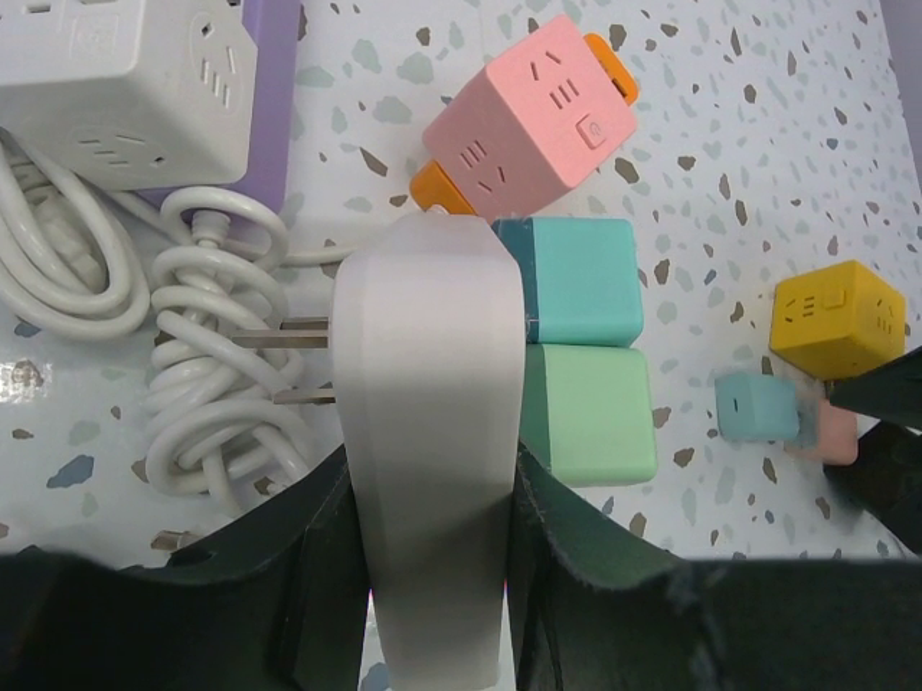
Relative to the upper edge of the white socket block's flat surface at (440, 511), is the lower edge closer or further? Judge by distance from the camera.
Further
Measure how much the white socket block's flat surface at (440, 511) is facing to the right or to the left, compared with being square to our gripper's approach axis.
Right by 3°
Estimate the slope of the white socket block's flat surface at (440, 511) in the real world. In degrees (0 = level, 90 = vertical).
50°
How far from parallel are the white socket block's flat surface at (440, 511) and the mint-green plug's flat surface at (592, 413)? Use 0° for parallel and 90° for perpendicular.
51°
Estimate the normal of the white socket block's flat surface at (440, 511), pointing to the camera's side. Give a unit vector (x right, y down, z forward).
[0.04, 0.55, -0.83]
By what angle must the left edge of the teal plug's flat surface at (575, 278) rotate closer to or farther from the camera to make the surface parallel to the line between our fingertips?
Turn it farther from the camera by 3°
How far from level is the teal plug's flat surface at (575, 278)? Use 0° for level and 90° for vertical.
24°
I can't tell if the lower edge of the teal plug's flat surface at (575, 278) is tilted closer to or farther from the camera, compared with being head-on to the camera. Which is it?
Closer
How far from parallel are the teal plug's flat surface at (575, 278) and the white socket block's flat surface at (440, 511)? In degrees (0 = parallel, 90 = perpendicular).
50°
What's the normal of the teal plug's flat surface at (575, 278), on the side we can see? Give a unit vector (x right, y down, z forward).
[0.06, -0.29, -0.96]
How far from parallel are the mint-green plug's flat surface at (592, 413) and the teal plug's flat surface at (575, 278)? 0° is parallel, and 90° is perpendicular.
4°
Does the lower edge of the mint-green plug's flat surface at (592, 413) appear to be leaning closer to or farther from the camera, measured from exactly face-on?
Closer
